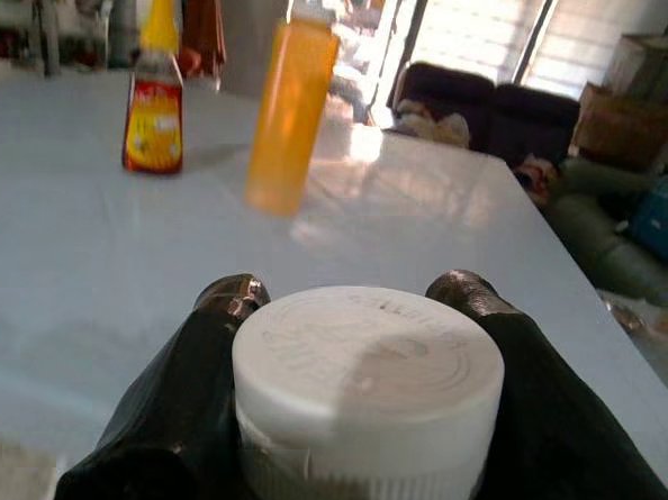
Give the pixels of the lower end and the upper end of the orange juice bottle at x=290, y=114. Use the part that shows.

x=268, y=212 and x=316, y=2

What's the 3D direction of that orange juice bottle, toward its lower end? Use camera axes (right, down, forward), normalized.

(-0.27, 0.88, 0.39)

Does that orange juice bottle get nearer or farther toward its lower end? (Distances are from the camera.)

Farther.

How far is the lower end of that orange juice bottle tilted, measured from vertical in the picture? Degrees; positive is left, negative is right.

13

